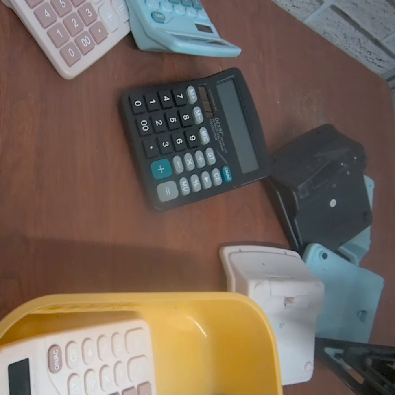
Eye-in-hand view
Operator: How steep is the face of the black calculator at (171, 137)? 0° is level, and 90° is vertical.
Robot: 9°
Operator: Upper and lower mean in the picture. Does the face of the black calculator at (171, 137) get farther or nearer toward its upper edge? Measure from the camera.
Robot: farther
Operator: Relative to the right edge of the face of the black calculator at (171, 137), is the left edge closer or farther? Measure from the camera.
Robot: closer
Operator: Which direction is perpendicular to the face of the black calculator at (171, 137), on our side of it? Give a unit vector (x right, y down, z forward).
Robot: (0.60, -0.25, -0.76)
